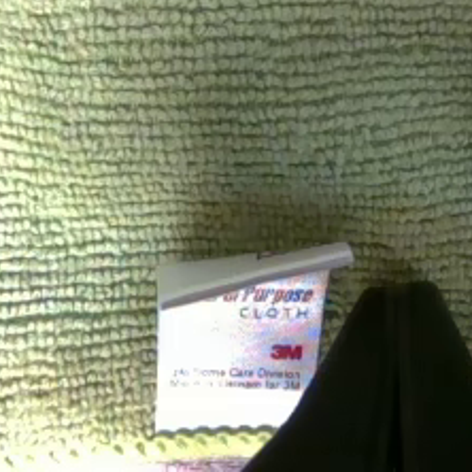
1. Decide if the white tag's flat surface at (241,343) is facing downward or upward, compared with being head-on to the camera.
Downward.
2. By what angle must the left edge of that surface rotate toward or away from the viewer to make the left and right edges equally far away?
Turn it toward the viewer by 3 degrees.
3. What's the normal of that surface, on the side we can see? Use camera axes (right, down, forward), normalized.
x=-0.06, y=0.46, z=-0.89
